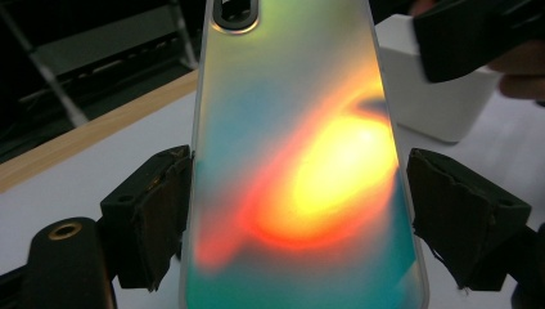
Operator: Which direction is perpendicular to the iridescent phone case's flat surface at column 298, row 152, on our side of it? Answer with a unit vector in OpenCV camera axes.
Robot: x=0.07, y=-0.34, z=-0.94
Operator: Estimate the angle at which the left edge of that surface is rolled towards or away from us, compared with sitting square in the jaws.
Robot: Towards us by 4°.
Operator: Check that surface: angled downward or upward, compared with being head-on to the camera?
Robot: Upward.
